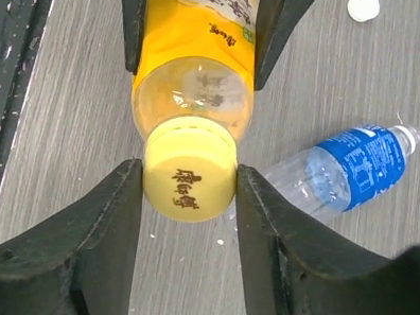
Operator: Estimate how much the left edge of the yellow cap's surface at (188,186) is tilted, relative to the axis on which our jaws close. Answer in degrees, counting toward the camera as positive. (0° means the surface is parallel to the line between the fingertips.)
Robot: 0
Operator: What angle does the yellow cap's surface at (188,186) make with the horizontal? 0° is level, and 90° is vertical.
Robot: 41 degrees
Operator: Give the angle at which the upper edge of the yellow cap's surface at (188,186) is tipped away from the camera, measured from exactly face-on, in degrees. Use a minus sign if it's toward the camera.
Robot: -37
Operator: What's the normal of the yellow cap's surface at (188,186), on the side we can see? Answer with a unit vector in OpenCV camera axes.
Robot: [0.03, 0.55, -0.83]
